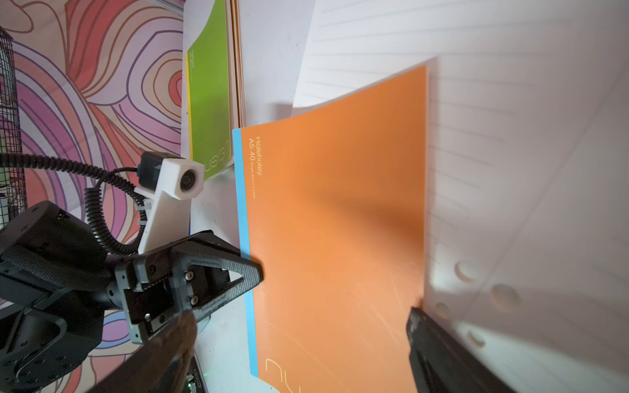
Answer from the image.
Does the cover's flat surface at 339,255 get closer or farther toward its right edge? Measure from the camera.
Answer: closer
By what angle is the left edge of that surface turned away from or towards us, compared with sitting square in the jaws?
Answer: away by 46 deg
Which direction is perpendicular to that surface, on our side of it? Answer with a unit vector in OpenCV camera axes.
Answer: [-0.70, 0.02, -0.71]
